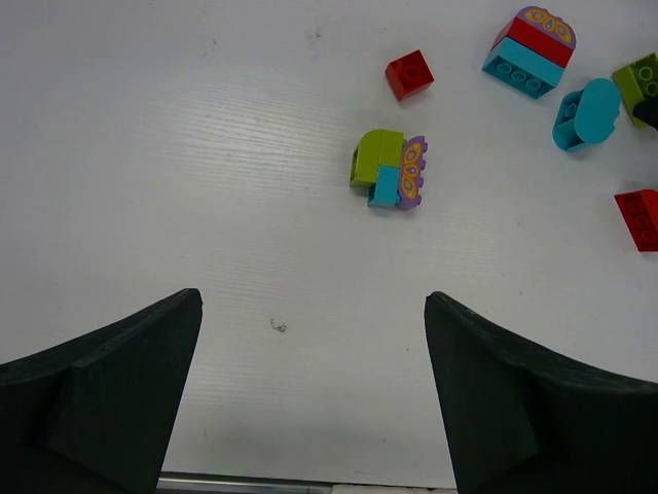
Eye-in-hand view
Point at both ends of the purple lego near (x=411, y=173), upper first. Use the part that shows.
(x=415, y=135) and (x=407, y=210)
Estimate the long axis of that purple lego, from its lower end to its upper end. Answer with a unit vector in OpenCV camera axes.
(0.11, -0.99, 0.05)
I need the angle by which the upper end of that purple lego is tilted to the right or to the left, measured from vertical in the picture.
To the right by 6 deg.
